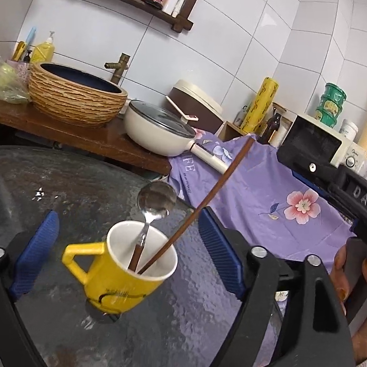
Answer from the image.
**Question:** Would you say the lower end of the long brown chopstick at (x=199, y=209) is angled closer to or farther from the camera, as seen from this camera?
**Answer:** Farther from the camera

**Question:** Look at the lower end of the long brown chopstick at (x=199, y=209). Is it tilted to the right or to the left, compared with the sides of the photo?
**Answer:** To the left

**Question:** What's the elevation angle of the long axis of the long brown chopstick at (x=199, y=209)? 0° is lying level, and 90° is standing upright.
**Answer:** 76 degrees

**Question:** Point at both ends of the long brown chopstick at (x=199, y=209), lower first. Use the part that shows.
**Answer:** (x=138, y=273) and (x=252, y=137)

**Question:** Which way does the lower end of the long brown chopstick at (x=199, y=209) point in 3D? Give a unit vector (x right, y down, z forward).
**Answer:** x=-0.60, y=0.78, z=0.18

